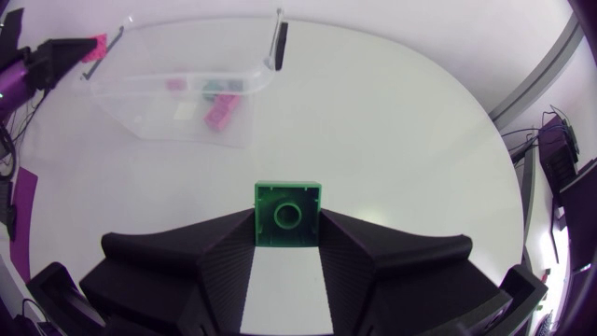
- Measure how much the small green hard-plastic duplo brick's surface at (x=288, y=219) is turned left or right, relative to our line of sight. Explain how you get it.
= Normal (right, down, forward): (0.09, 0.07, -0.99)
Result: 2° right
